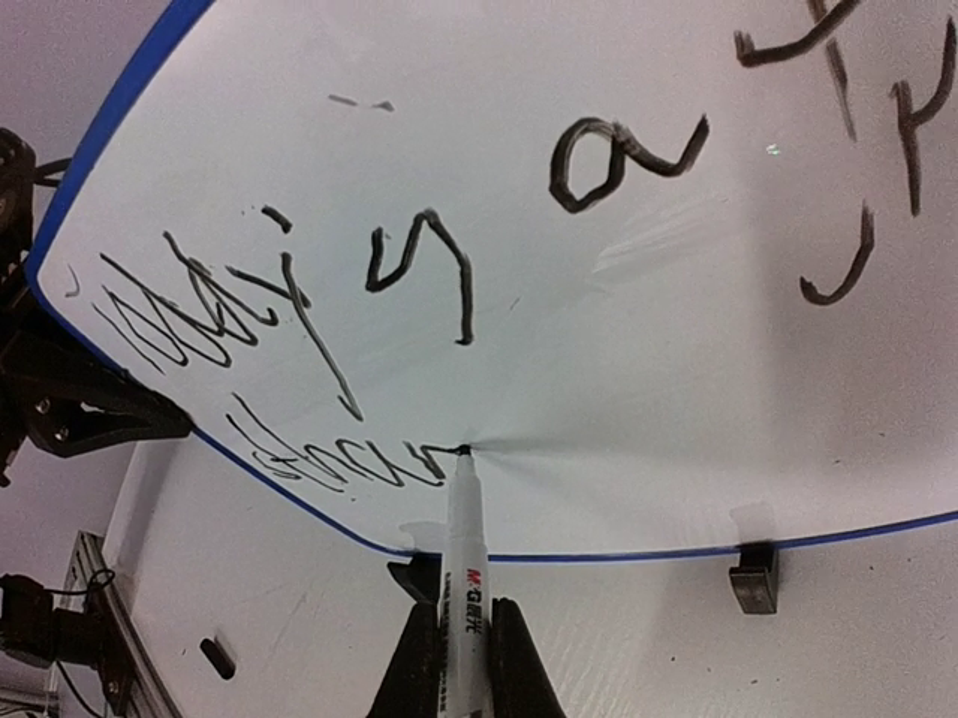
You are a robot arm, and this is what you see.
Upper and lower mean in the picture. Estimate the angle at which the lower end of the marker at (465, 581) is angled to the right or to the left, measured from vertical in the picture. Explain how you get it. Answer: Ends: lower (464, 717); upper (466, 446)
Result: 0°
